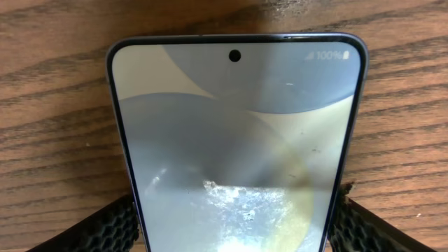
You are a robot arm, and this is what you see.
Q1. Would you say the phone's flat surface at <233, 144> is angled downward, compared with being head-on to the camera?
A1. Yes

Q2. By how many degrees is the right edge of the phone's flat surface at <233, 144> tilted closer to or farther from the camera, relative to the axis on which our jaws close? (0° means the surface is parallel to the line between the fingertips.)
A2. 0 degrees

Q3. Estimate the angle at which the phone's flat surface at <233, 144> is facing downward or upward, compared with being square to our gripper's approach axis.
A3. Upward by 2 degrees

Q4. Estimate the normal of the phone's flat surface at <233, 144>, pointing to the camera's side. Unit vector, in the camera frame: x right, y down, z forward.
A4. (-0.01, 0.41, -0.91)

